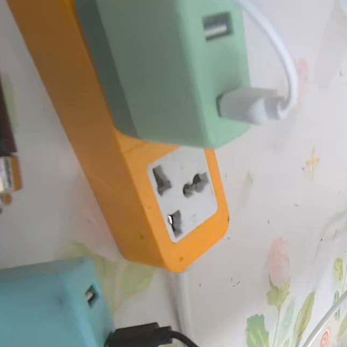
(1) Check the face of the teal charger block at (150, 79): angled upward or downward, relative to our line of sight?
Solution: Downward
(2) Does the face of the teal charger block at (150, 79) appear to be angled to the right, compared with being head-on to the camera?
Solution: No
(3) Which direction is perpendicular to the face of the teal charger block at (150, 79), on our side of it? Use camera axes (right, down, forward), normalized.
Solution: x=-0.68, y=0.36, z=-0.64
